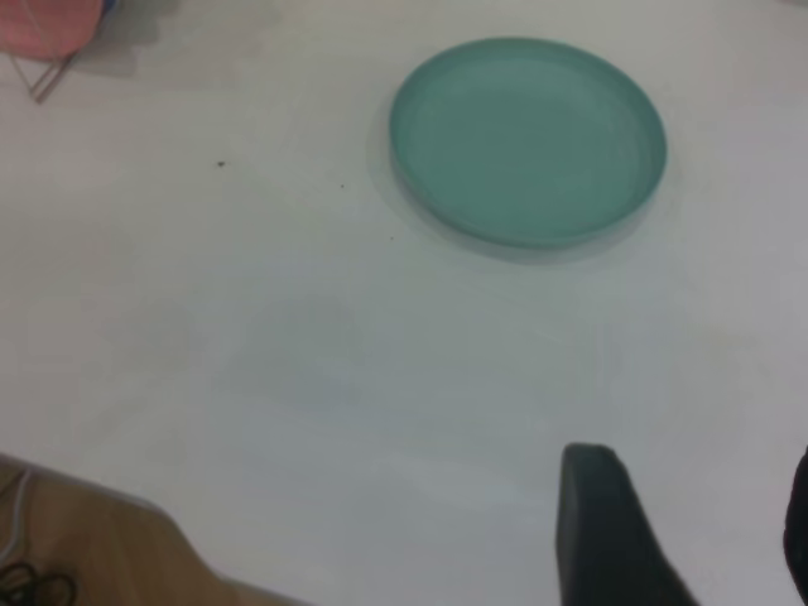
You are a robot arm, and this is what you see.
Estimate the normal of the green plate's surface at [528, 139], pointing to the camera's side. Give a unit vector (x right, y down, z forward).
x=0.03, y=-0.51, z=-0.86
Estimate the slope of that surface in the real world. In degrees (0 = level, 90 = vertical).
1 deg
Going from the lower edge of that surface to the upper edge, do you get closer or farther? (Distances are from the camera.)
farther
